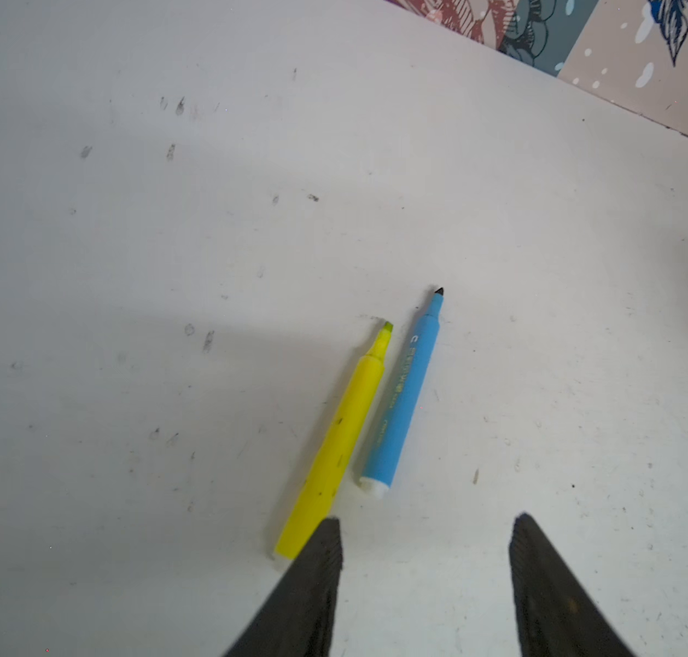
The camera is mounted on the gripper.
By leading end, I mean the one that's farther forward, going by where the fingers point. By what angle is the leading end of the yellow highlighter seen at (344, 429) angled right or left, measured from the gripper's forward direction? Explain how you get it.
Ends: upper (388, 322); lower (290, 559)
Axis, lower to upper (right, down, forward): (0.41, -0.80, 0.44)
Fingers: (0.18, -0.47, 0.87)
Result: right by 21°
